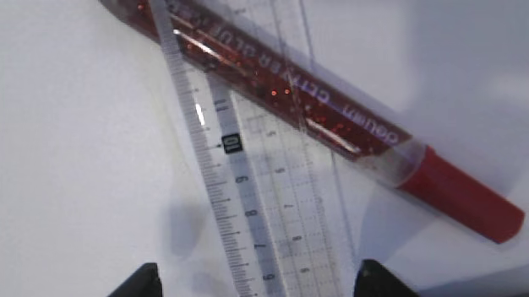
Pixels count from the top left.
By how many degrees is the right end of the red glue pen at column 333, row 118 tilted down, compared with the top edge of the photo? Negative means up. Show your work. Ends: right column 517, row 232; left column 162, row 10
Result: 32
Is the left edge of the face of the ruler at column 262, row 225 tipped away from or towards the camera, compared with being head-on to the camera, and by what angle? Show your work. Normal (right, down, forward): x=0.03, y=0.19, z=-0.98
Result: Towards by 2°.
